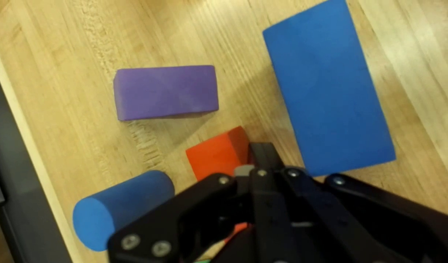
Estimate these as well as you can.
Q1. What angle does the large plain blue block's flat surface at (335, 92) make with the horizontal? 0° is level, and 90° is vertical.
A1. 3°.

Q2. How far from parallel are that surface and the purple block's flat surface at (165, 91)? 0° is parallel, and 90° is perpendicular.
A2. 45°.

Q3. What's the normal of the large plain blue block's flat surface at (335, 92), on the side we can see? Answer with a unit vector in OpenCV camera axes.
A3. (-0.35, 0.16, -0.92)

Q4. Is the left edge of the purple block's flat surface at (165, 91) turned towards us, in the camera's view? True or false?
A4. True.

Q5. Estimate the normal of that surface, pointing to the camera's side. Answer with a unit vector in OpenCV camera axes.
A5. (0.39, -0.01, -0.92)

